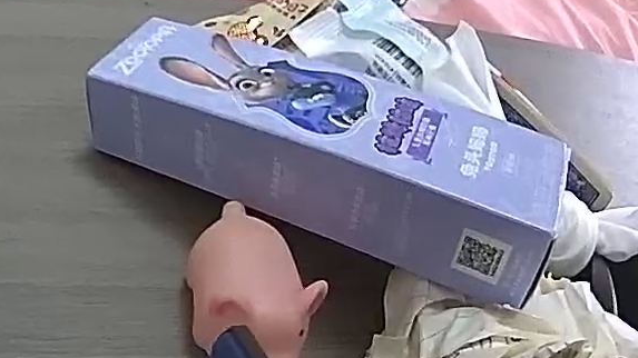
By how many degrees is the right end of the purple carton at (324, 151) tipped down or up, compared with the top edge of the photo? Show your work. Ends: right (553, 241); left (86, 72)
Result: down by 20 degrees
